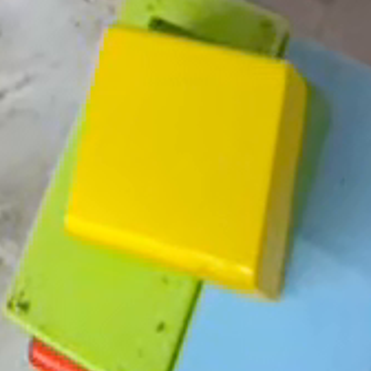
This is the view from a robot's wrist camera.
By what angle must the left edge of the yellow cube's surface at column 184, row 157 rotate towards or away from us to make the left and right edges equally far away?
turn it towards us by 15 degrees
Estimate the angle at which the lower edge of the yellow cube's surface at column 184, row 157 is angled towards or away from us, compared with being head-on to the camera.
towards us by 10 degrees
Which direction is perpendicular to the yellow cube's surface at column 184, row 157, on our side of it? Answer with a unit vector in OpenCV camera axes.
[-0.26, -0.16, -0.95]
